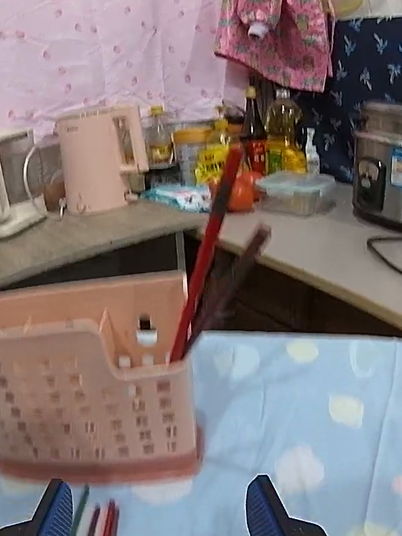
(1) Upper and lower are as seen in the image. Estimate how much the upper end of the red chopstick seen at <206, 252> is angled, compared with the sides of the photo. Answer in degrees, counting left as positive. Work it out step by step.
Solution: Ends: upper <238, 143>; lower <173, 362>
Result: -17
